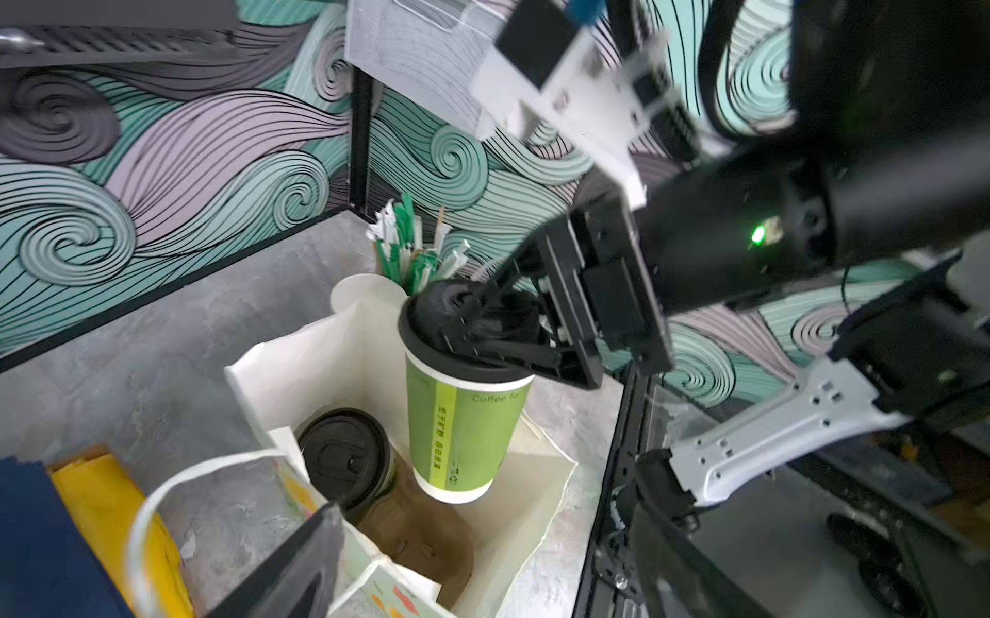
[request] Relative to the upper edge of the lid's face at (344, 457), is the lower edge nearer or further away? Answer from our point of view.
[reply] nearer
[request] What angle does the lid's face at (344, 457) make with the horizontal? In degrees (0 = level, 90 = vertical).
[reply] 19°
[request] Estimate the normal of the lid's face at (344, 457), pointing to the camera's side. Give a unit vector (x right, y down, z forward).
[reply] x=0.14, y=-0.50, z=-0.86
